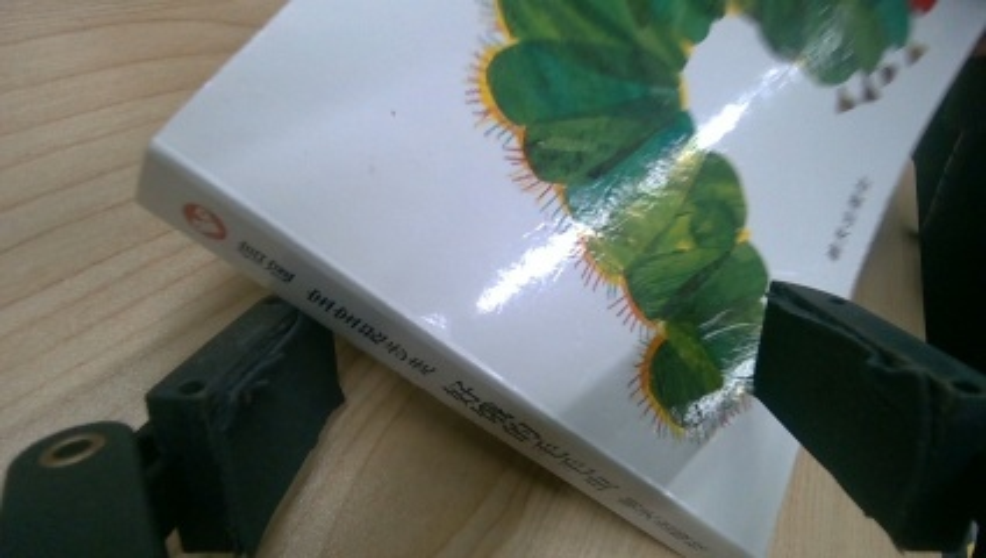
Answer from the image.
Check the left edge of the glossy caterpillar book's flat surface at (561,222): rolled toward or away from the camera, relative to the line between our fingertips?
Toward
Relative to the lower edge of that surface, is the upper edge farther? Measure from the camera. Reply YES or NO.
YES
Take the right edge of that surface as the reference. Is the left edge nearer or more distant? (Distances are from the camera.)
Nearer
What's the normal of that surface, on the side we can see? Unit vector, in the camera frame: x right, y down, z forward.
(0.40, -0.17, -0.90)
